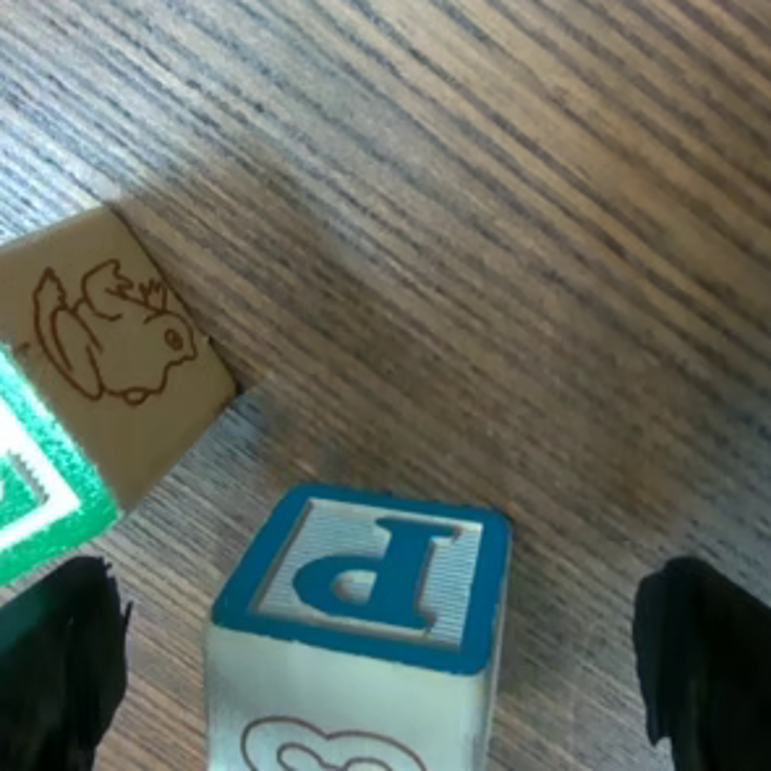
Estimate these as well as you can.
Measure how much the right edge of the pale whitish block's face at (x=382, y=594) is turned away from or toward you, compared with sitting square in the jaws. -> 1° away from me.
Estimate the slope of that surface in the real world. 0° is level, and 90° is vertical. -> 90°.
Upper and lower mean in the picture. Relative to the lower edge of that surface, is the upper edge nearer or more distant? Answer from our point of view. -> More distant.
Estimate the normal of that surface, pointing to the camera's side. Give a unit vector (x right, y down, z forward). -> [0.03, -0.91, -0.42]
